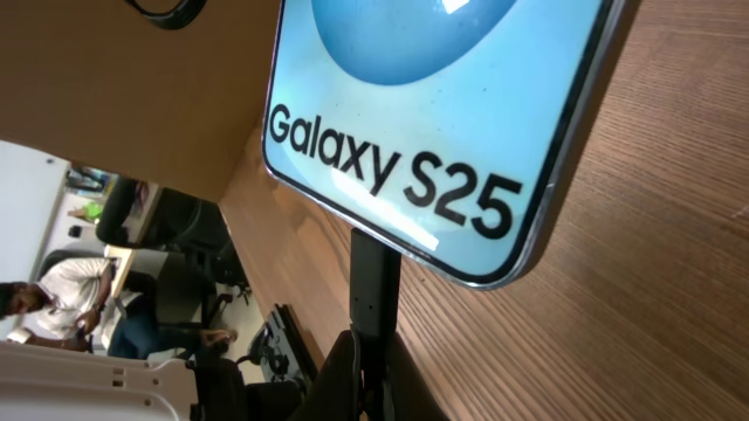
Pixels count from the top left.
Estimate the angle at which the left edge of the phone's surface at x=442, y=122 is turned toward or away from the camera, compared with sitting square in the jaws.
away by 44°

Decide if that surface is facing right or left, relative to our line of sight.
left

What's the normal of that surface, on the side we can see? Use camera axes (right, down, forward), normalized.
x=-0.69, y=0.03, z=-0.73

